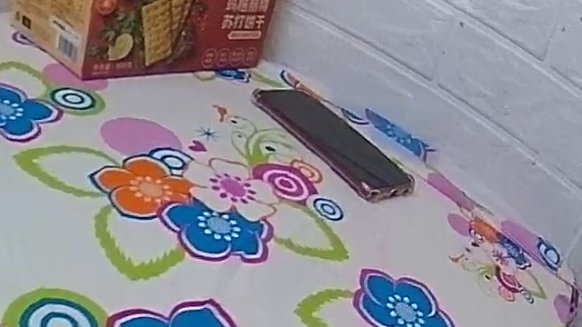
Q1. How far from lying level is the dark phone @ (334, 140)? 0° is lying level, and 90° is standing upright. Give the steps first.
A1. Ends: right (404, 201); left (259, 83)
Axis, left to right (right, down, forward): x=0.67, y=0.54, z=-0.51
Up: x=0.36, y=-0.84, z=-0.41
Result: 0°

